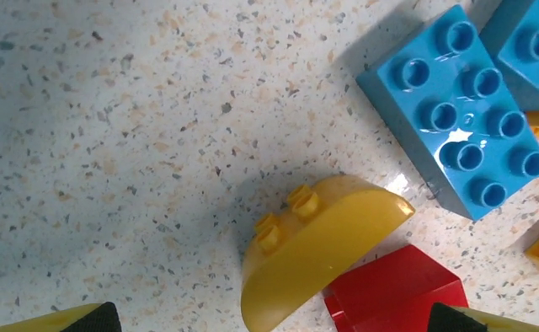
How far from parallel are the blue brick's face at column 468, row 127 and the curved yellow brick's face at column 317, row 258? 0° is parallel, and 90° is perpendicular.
2°
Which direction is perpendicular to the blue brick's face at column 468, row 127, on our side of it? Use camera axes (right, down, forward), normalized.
[0.05, 0.14, -0.99]
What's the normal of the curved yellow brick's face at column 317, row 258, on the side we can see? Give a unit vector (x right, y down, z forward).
[0.06, 0.11, -0.99]
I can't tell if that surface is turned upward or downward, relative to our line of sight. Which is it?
down
